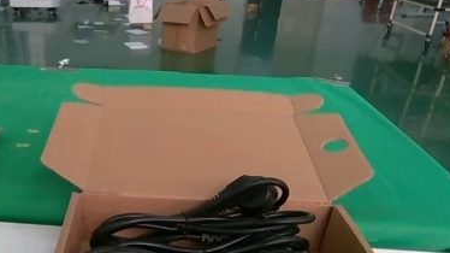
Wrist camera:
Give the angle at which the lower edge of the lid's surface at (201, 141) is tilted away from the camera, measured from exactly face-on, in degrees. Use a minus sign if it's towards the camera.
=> -58
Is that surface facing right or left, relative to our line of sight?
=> Right.
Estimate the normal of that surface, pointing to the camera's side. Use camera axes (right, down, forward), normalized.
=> [0.12, -0.86, -0.50]
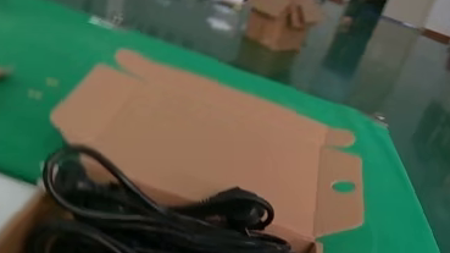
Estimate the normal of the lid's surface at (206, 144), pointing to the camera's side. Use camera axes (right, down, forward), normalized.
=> [0.26, -0.81, -0.53]
